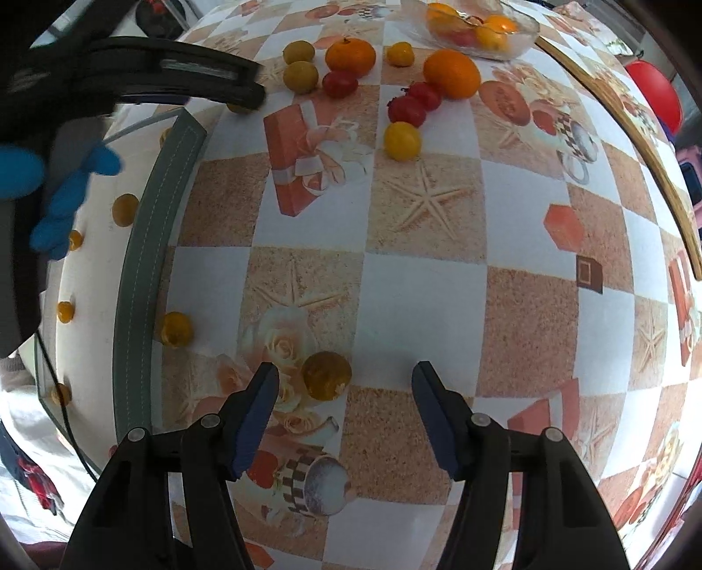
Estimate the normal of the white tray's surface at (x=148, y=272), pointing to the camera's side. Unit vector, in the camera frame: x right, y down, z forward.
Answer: x=0.99, y=0.13, z=-0.08
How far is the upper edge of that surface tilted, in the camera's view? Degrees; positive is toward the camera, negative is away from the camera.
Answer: 7
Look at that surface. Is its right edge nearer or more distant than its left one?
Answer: more distant
